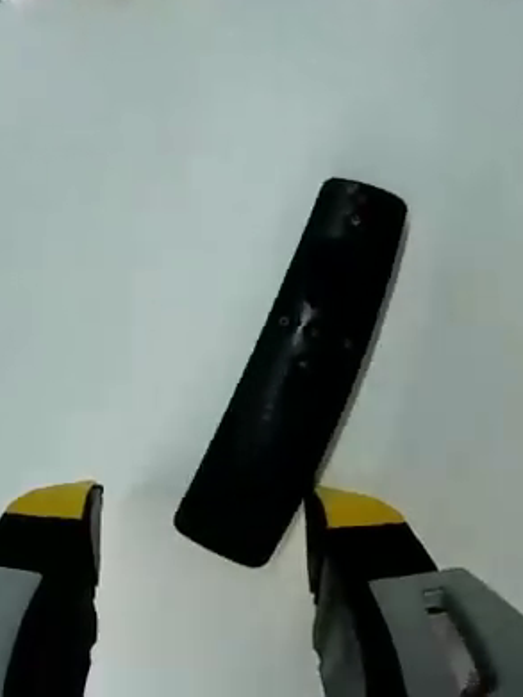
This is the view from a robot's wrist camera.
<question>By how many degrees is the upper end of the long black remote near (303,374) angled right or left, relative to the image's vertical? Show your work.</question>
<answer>Ends: upper (368,184); lower (218,555)
Result: 22° right</answer>
